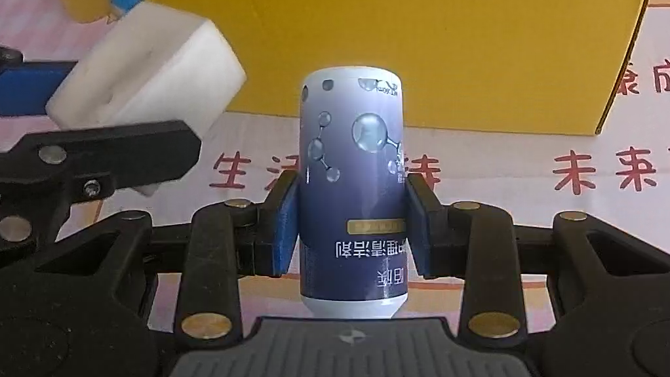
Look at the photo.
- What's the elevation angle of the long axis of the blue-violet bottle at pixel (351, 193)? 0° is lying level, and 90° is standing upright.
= 22°
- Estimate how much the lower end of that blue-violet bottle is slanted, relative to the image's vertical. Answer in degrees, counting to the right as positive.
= 3
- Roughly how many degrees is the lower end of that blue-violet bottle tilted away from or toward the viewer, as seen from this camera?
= toward by 3°
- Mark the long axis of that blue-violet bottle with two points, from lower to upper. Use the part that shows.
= (358, 319) and (344, 66)
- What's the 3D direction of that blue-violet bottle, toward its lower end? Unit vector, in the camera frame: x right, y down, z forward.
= (0.05, 1.00, -0.06)
